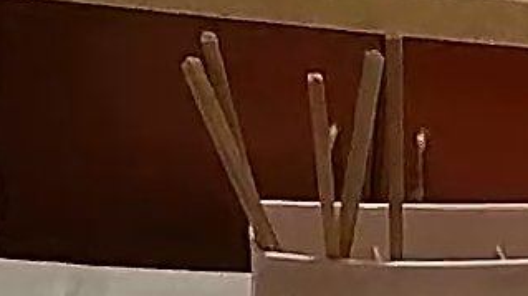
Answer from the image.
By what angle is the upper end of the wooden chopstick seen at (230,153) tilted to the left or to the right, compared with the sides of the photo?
24 deg left.
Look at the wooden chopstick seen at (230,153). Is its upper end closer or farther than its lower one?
Closer.
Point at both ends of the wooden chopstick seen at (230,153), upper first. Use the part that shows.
(188,56) and (273,250)
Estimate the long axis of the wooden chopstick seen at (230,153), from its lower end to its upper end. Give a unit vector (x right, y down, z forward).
x=-0.31, y=-0.76, z=-0.57
